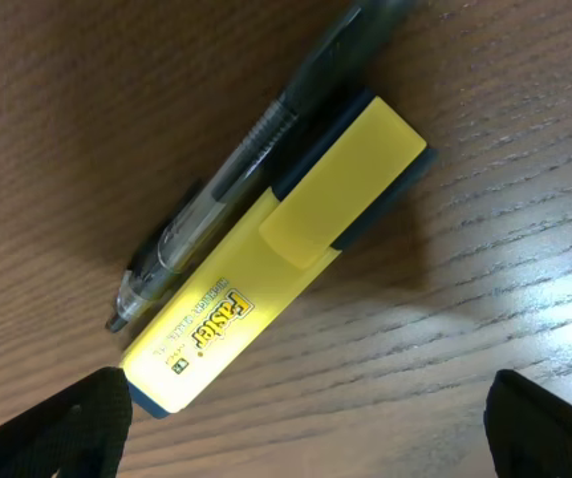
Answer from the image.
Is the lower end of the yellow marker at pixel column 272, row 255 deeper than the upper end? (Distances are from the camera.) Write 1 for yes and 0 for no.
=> 1
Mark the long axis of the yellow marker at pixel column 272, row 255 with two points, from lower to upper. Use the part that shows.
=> column 133, row 399 and column 402, row 120
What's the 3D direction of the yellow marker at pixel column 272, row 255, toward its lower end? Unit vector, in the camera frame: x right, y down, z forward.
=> (-0.63, 0.66, 0.41)
